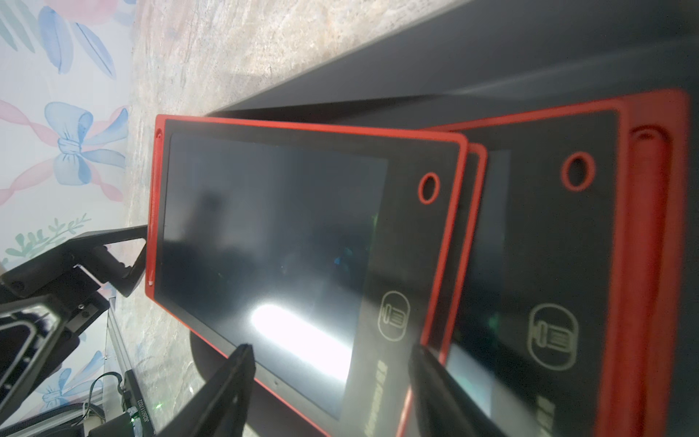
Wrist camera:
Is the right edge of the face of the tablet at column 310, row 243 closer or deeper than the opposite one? Closer.
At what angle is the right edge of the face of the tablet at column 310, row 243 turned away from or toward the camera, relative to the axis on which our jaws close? Toward by 31°.
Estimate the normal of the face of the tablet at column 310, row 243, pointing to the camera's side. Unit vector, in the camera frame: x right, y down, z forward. [-0.47, -0.02, -0.88]
